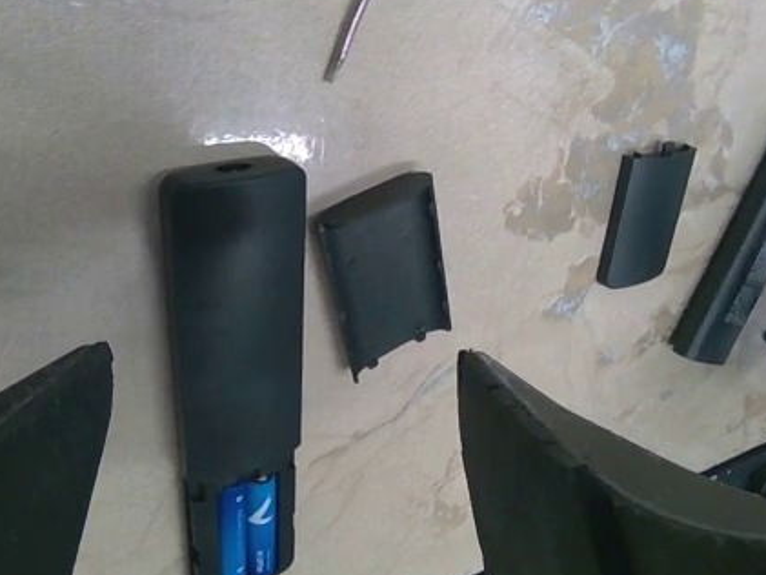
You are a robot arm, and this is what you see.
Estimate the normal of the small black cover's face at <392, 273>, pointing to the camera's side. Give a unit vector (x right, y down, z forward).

[0.54, 0.47, -0.70]

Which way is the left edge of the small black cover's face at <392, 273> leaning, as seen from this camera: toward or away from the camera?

toward the camera

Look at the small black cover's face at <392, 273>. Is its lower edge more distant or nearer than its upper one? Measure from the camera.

more distant

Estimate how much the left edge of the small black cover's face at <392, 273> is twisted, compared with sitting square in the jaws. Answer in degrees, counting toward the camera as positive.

28

